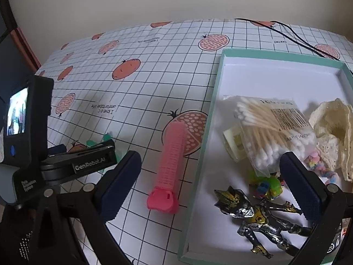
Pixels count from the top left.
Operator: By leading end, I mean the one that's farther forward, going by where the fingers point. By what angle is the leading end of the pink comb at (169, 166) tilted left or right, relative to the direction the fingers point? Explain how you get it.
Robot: Ends: upper (178, 121); lower (161, 211)
Axis, lower to upper (right, down, forward): x=0.19, y=-0.85, z=0.50
Fingers: x=0.18, y=-0.42, z=0.89
Result: Right by 5 degrees
